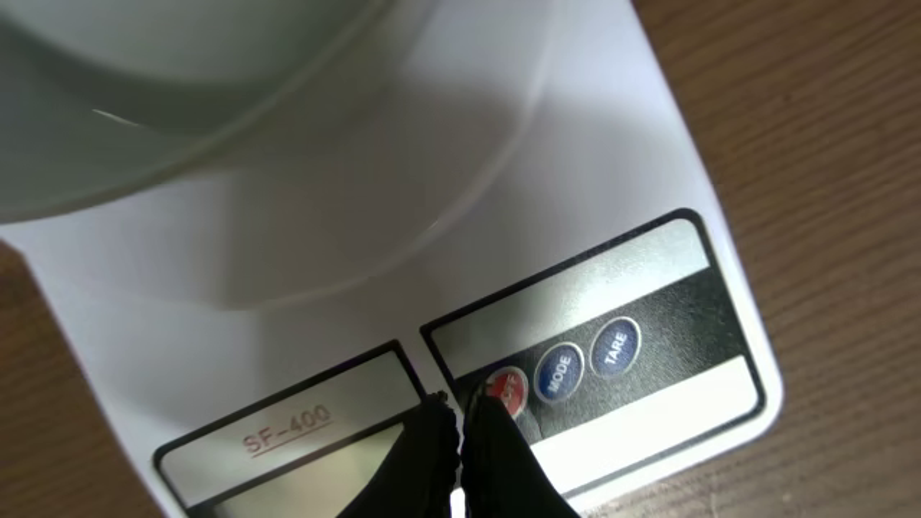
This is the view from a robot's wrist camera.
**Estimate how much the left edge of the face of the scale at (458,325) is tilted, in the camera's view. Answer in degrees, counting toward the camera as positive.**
0

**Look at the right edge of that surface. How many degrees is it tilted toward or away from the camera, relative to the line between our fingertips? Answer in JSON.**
{"direction": "away", "degrees": 1}

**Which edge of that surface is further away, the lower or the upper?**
Lower.

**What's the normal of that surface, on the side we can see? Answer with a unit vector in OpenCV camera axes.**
[0.01, 0.15, -0.99]

